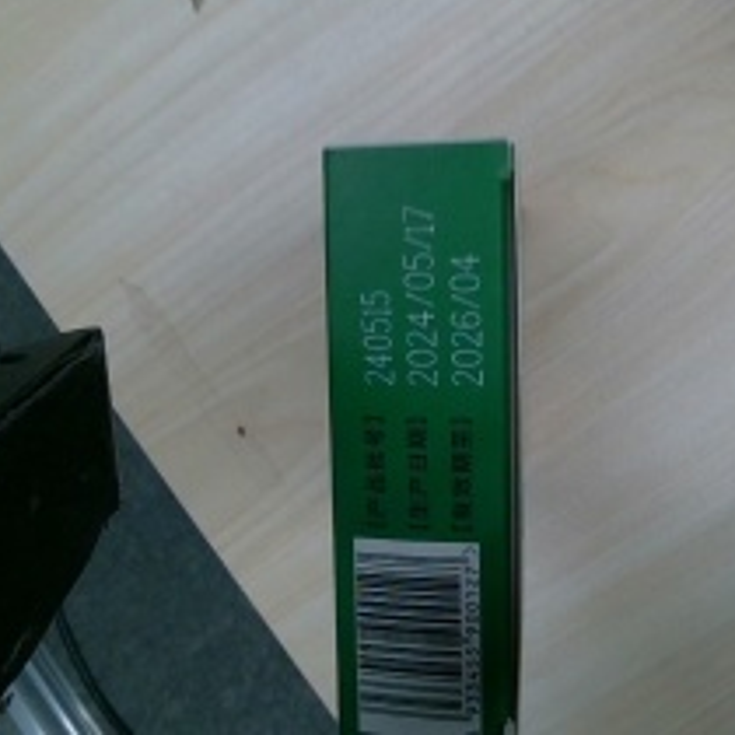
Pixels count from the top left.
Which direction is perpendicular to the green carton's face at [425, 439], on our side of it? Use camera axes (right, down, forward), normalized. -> x=-0.22, y=0.15, z=-0.96
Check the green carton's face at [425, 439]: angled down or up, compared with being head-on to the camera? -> down
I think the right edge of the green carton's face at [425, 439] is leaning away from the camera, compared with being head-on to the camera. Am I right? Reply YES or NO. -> NO
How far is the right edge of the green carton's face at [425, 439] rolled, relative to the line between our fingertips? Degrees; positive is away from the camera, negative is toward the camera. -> -9
